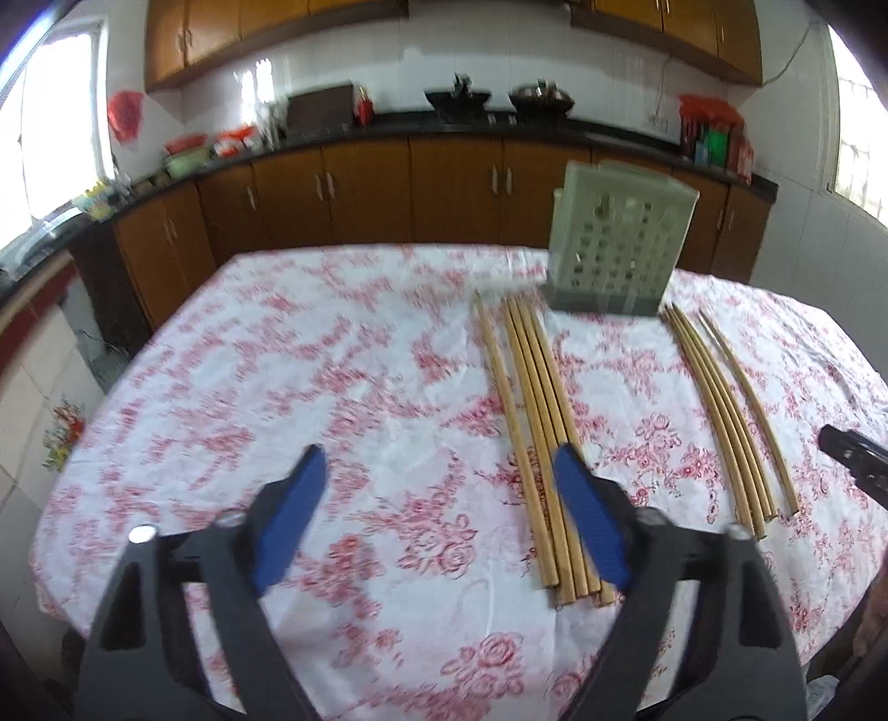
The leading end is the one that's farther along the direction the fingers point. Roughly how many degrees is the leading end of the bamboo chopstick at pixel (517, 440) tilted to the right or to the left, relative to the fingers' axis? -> 4° left
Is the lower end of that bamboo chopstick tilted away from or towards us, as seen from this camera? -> Towards
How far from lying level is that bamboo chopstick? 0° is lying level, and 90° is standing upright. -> 1°
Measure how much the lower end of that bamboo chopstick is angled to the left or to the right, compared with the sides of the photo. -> 15° right
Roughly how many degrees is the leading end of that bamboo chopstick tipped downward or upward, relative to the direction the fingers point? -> 24° up
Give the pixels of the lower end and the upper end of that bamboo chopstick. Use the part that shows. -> (551, 586) and (475, 293)
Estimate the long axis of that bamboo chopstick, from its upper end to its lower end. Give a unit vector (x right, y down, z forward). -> (0.07, 0.63, -0.77)
